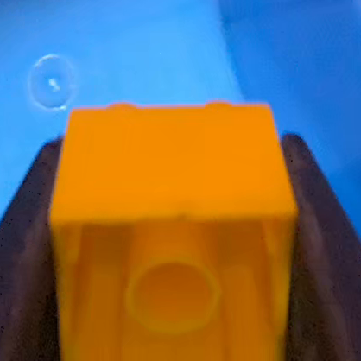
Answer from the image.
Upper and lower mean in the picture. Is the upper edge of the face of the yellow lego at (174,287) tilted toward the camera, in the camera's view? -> yes
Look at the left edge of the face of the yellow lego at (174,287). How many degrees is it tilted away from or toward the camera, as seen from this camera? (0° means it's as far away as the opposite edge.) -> toward by 5°
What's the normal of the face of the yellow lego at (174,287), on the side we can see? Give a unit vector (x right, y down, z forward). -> [0.09, 0.42, -0.91]
